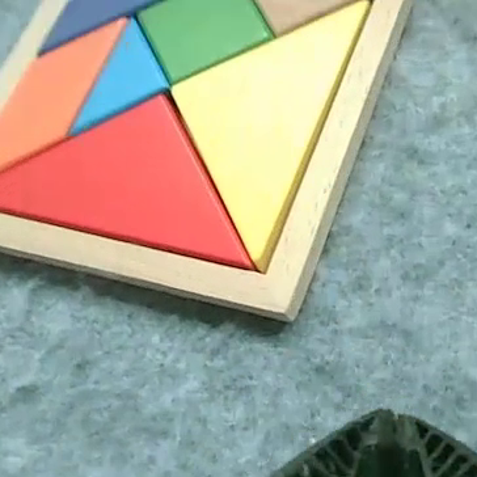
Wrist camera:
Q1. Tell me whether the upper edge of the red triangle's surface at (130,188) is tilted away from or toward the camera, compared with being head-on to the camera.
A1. Away

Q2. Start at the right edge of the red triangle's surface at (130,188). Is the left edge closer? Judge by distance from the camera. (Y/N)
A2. N

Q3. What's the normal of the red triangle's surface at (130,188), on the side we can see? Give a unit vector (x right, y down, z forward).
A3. x=-0.35, y=-0.43, z=-0.83

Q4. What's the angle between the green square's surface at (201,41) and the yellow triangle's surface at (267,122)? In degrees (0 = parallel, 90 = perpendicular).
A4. 1°

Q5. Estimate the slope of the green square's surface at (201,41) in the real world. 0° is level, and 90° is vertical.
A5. 1°

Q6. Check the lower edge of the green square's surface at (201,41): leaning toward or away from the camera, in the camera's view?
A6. Toward

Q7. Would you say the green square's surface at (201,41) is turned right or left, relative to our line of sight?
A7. Left

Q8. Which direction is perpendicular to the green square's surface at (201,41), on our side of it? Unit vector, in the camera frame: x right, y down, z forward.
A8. x=-0.35, y=-0.44, z=-0.83

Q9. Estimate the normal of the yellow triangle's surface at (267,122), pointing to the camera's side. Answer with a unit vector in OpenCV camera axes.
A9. x=-0.34, y=-0.44, z=-0.83

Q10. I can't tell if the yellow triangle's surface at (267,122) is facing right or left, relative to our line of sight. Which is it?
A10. Left

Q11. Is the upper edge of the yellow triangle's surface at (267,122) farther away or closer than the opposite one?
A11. Farther away

